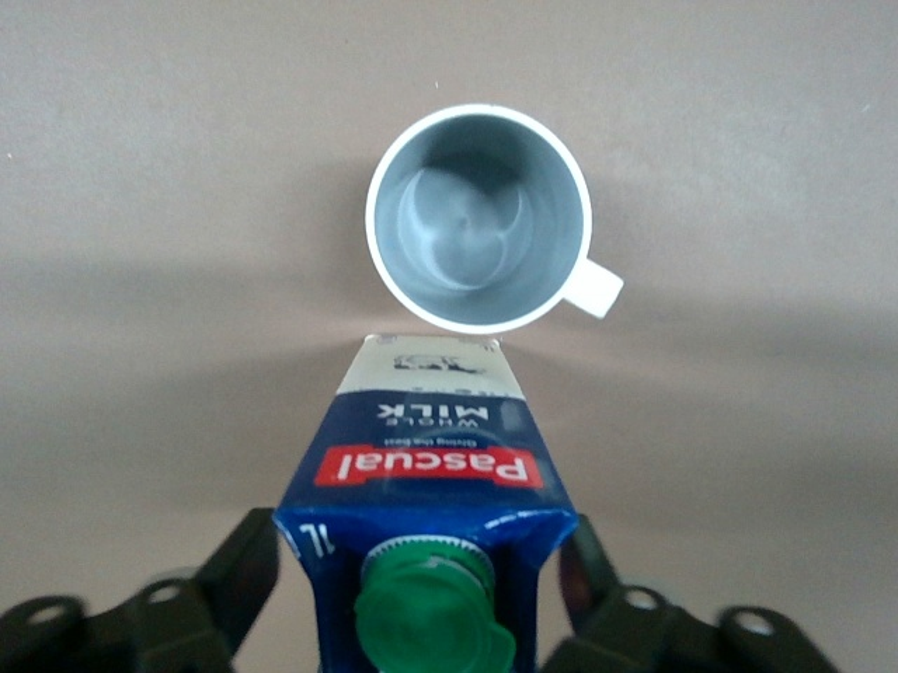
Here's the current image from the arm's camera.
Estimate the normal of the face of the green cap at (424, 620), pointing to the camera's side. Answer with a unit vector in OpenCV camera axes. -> [-0.08, 0.10, -0.99]
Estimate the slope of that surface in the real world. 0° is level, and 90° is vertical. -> 8 deg.
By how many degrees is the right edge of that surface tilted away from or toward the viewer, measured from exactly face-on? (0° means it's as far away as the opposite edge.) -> Toward the viewer by 8 deg.
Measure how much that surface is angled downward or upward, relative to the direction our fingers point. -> Downward by 1 deg.
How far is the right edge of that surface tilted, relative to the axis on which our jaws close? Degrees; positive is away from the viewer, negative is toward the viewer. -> -4
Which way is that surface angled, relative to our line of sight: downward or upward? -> Downward.
